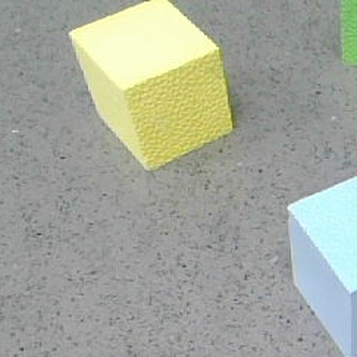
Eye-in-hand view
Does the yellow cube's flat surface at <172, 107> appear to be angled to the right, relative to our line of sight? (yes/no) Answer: yes
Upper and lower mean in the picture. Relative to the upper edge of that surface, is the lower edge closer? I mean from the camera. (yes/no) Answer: no
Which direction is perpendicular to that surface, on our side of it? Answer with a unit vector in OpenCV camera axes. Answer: x=0.48, y=0.56, z=-0.67
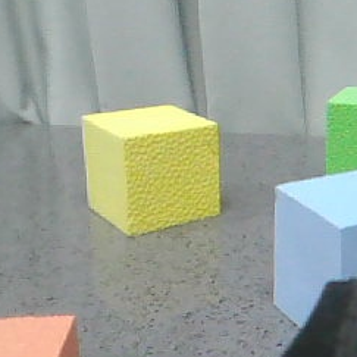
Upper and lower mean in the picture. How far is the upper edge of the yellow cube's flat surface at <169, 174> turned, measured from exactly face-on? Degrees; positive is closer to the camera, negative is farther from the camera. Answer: 17
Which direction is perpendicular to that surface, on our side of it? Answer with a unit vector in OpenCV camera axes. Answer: x=0.46, y=0.26, z=-0.85
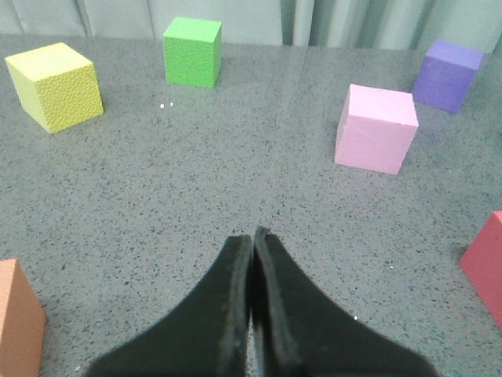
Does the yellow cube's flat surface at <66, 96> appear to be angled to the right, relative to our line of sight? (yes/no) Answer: yes
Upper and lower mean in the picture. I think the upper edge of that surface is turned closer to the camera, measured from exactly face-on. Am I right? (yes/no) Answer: yes
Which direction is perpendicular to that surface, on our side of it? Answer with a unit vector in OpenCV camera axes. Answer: x=0.74, y=0.51, z=-0.44
